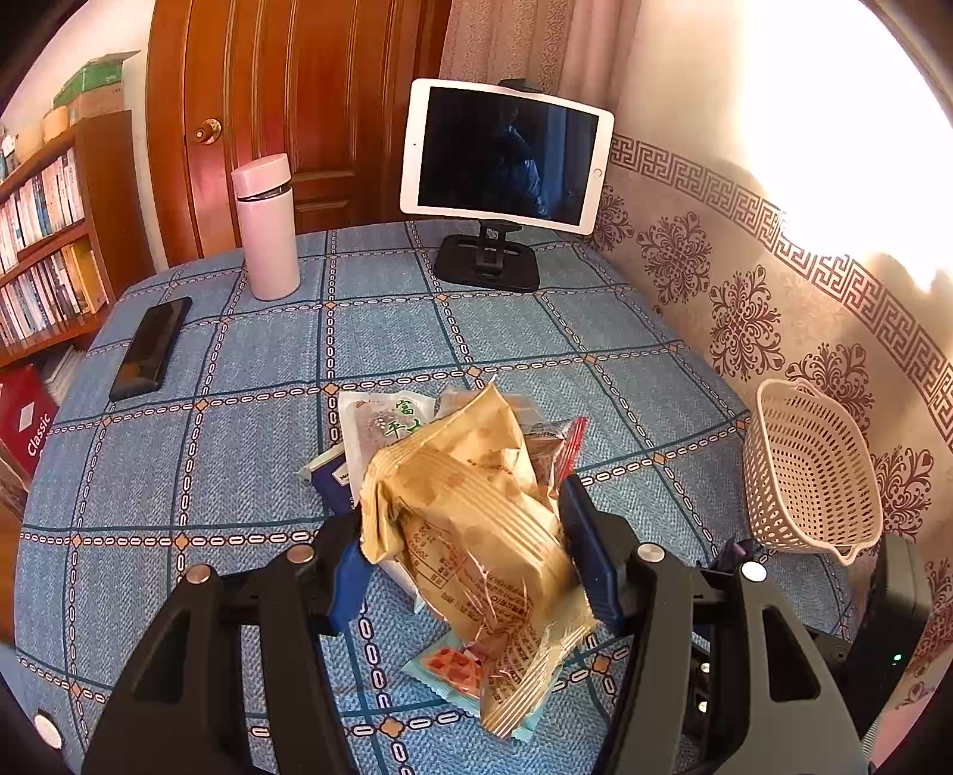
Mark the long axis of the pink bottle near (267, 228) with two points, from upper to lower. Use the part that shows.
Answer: (261, 157) and (278, 298)
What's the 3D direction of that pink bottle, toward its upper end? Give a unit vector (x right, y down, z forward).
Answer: (0.15, -0.69, -0.71)
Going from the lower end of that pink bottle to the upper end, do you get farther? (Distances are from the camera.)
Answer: no
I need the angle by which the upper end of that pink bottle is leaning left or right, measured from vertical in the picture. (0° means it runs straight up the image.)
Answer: 7 deg left
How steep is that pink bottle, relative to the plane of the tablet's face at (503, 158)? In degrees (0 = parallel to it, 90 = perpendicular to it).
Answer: 10 deg
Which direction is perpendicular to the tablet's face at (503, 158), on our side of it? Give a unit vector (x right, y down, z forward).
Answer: (0.09, 0.59, -0.81)
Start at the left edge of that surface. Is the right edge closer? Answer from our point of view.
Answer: no
